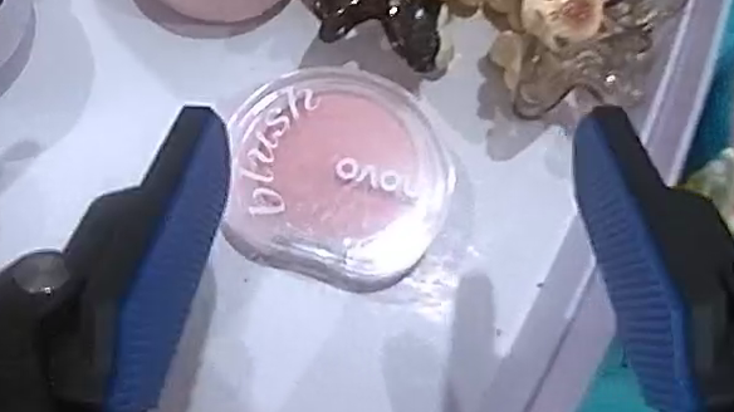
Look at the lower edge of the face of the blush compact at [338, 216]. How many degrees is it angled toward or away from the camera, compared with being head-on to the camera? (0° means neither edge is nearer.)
7° toward
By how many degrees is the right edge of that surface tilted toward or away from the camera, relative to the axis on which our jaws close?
6° away
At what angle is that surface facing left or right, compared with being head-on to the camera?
2° right
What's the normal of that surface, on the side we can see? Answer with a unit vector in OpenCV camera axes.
[0.07, -0.13, -0.99]
